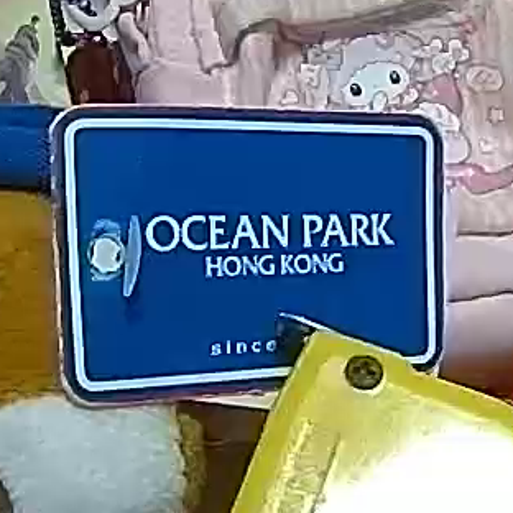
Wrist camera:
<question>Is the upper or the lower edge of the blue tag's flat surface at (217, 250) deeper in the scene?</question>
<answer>the upper edge</answer>
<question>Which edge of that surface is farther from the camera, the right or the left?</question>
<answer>the right edge</answer>
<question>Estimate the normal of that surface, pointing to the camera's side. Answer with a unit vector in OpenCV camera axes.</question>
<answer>x=0.42, y=-0.17, z=-0.89</answer>
